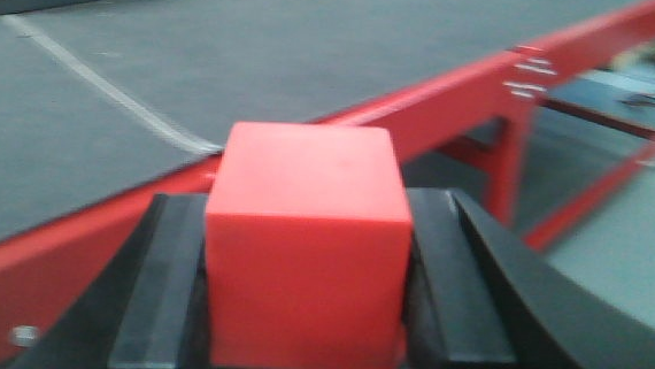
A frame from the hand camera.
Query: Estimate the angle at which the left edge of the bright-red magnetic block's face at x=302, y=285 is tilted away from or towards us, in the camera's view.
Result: 2° towards us.
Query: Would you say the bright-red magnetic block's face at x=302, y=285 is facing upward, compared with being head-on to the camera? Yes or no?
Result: No.
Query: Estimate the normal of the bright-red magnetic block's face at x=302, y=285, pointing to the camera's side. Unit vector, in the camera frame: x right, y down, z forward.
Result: [0.07, 0.53, -0.85]
